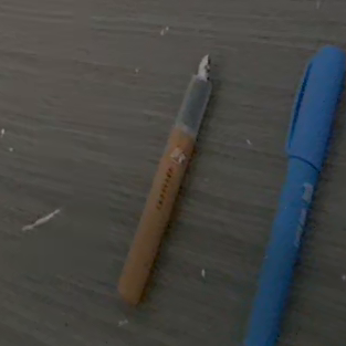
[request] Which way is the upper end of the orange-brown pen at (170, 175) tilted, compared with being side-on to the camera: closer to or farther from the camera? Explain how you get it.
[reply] Ends: upper (210, 58); lower (126, 301)
Axis, lower to upper (right, down, forward): x=0.40, y=-0.86, z=0.33
Result: farther
